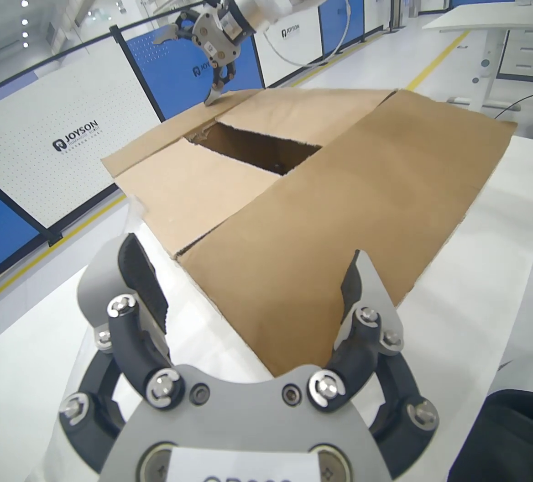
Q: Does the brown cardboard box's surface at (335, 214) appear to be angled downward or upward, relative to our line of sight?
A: up
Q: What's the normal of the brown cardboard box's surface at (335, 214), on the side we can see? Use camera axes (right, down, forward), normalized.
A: [-0.06, -0.57, -0.82]
